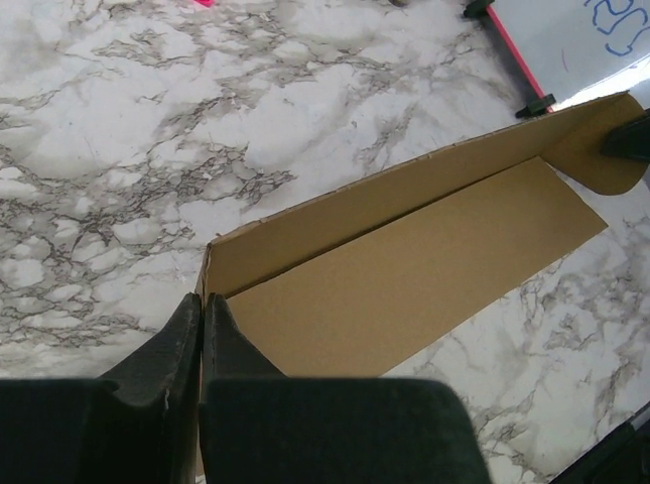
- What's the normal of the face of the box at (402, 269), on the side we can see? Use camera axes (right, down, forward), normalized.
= (0.45, -0.35, -0.82)
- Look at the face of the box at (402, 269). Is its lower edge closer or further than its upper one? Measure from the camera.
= closer
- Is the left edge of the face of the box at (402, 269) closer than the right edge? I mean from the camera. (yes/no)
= yes
